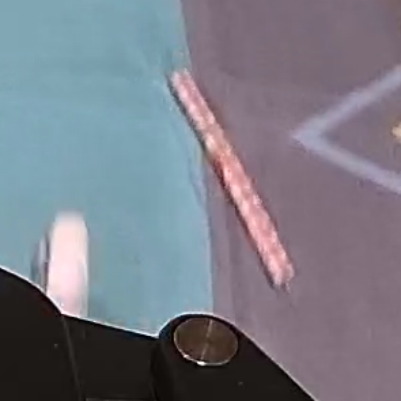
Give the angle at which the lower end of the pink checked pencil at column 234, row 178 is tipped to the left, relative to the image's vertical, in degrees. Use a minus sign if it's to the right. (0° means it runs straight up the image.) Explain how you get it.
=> Ends: lower column 287, row 285; upper column 175, row 72
Result: -28
